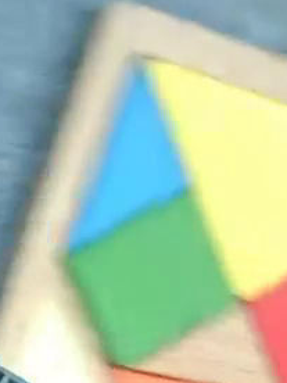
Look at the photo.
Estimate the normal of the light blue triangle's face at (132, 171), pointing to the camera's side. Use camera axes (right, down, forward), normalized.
x=0.40, y=0.10, z=-0.91
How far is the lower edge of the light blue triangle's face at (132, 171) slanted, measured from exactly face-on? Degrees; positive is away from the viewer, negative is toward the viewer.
4
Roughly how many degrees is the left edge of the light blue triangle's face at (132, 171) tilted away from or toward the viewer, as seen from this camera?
toward the viewer by 23 deg
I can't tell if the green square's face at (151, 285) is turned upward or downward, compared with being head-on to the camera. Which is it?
downward
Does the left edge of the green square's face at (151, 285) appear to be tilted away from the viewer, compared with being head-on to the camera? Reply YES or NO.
NO
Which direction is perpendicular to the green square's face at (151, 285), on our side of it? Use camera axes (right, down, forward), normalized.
x=0.42, y=0.11, z=-0.90
